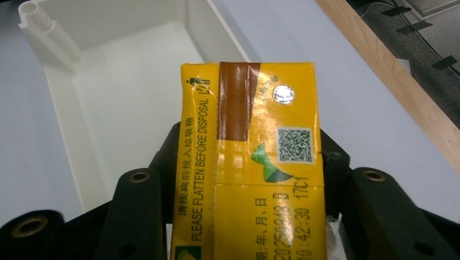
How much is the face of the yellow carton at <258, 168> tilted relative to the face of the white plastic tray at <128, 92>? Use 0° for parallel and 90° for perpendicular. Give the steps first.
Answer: Normal (right, down, forward): x=-0.01, y=-0.24, z=-0.97
Other normal: x=0.06, y=-0.37, z=-0.93
Result: 9°
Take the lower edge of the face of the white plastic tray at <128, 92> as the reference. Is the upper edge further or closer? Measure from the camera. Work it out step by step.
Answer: Normal (right, down, forward): x=0.06, y=-0.37, z=-0.93
Result: further
